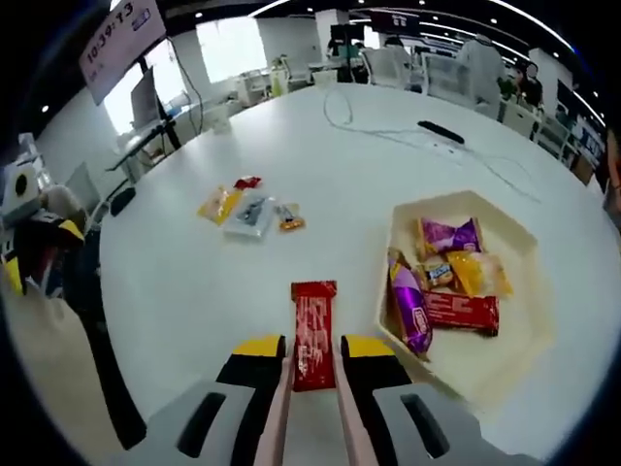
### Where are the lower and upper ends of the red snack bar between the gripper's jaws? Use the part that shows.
(315, 390) and (311, 281)

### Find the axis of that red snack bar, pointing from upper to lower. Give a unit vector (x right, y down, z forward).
(0.02, 0.71, -0.71)

